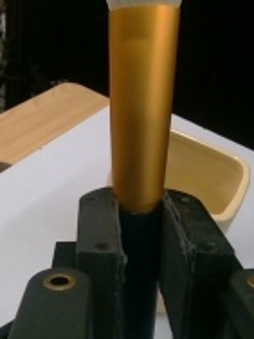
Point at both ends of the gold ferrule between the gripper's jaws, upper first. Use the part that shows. 148,5 and 134,212
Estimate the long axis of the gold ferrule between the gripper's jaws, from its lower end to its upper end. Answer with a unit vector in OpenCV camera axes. x=0.05, y=-0.93, z=-0.38
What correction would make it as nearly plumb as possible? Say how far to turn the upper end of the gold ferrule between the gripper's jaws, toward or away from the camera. Turn it 13° toward the camera
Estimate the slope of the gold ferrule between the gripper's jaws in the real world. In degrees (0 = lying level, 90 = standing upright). 73°
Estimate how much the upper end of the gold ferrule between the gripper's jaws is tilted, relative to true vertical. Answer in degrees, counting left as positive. 11
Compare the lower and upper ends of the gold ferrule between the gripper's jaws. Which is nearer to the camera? The upper end
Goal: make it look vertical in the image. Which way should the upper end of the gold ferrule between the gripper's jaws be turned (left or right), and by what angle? Turn it 4° left
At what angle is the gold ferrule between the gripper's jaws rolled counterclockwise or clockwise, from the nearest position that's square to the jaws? 1° clockwise
